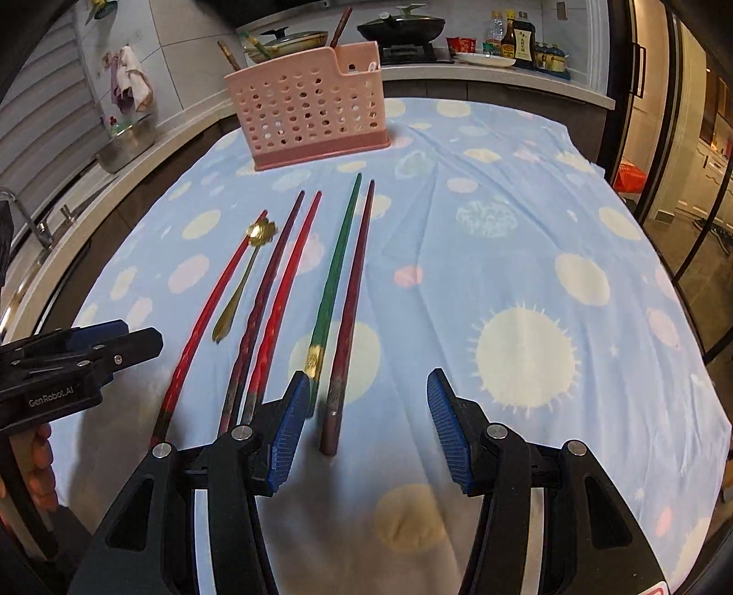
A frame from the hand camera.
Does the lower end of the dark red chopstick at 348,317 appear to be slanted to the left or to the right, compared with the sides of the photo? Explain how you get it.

Ends: lower 327,455; upper 373,179
Result: left

